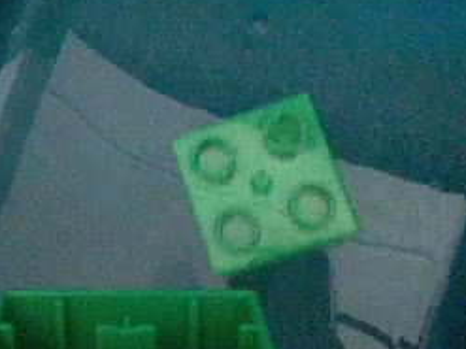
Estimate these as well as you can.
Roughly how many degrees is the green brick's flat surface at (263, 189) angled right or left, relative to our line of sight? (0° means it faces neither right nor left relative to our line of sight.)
Left by 2°.
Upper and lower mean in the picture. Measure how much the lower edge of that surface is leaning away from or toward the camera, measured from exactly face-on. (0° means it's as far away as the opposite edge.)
Toward by 5°.
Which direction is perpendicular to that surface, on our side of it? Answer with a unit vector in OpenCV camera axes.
(-0.07, -0.11, -0.99)
